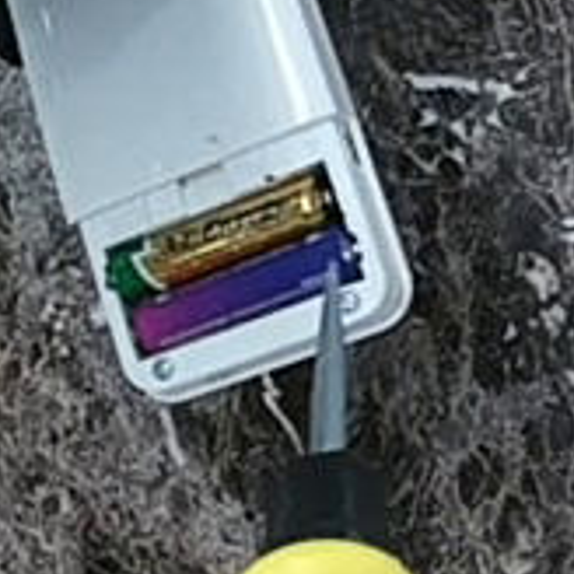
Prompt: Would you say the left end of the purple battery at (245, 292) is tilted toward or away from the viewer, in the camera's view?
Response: away from the viewer

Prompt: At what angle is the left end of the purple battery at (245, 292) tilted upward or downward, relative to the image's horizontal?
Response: 23 degrees downward

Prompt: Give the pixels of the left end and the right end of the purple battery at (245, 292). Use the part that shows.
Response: (135, 339) and (355, 245)

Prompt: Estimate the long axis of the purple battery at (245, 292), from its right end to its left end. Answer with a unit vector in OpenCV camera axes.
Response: x=-0.88, y=0.37, z=0.29

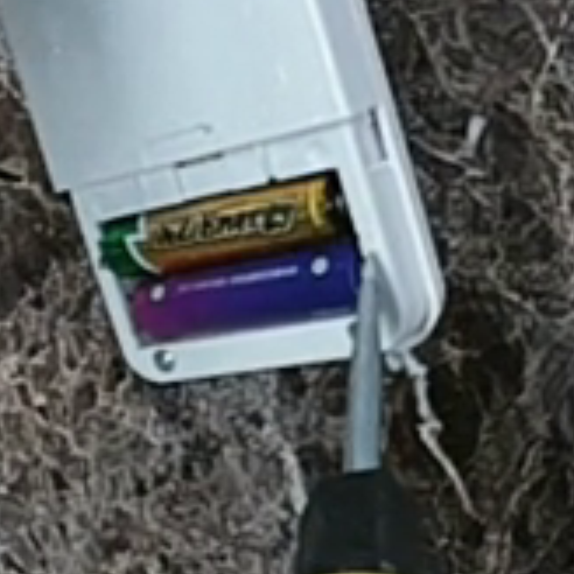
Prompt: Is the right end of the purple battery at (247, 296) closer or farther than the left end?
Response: closer

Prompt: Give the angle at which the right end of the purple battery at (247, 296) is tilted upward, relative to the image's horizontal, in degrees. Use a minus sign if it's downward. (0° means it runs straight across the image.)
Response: 10

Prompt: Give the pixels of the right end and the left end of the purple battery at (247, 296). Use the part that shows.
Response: (362, 276) and (133, 316)

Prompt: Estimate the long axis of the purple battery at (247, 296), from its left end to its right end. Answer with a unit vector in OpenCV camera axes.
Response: x=0.85, y=-0.15, z=-0.51

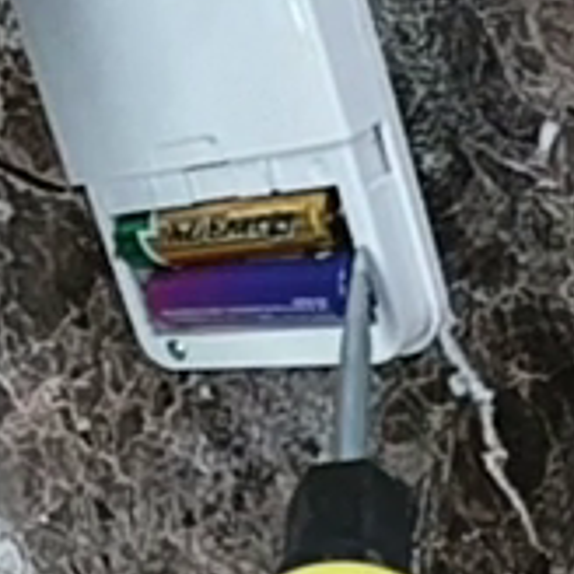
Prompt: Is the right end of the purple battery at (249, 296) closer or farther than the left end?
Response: closer

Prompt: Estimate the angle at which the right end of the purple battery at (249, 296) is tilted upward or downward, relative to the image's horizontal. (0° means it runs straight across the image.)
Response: 4 degrees upward

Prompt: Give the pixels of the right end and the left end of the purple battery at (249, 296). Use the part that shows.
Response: (354, 288) and (145, 303)

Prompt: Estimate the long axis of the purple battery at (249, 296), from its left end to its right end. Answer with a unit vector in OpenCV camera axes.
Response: x=0.81, y=-0.06, z=-0.58

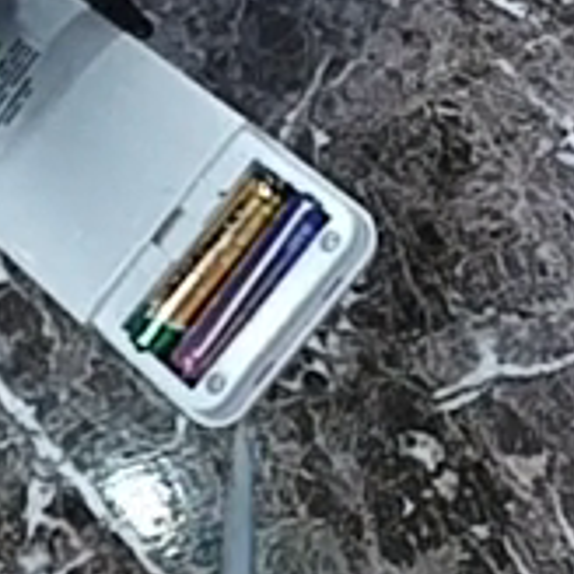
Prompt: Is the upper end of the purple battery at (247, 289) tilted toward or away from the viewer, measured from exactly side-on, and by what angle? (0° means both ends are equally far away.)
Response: 2 degrees toward the viewer

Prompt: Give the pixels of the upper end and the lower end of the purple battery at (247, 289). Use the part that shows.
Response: (315, 203) and (179, 376)

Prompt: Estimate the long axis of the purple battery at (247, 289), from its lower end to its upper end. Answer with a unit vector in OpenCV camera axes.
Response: x=0.62, y=-0.79, z=-0.02

